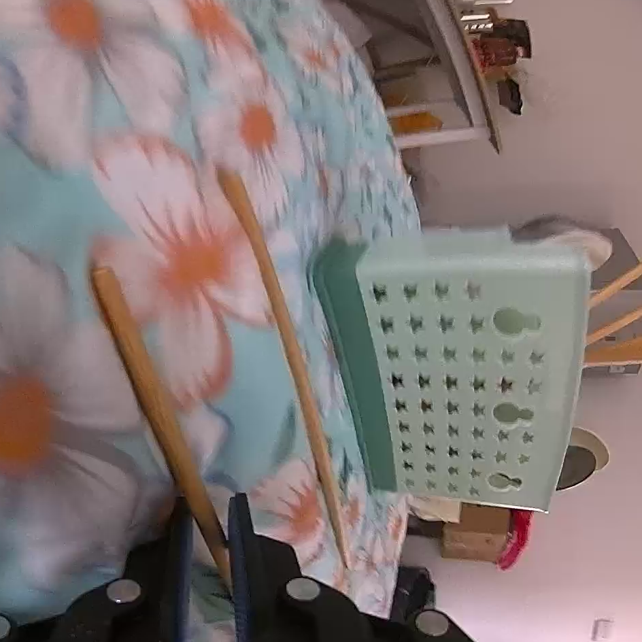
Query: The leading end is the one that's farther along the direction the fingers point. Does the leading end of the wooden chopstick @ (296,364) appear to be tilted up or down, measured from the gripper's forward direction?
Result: down
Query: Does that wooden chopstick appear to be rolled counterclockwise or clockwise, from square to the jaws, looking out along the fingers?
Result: counterclockwise
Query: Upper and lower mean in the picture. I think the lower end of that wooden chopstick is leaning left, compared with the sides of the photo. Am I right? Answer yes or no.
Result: no
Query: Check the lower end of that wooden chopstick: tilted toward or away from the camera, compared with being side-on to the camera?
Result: away
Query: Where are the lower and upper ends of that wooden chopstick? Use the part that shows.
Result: (346,569) and (228,164)
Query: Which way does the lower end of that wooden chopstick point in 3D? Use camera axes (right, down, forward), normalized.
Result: x=0.20, y=0.83, z=0.52
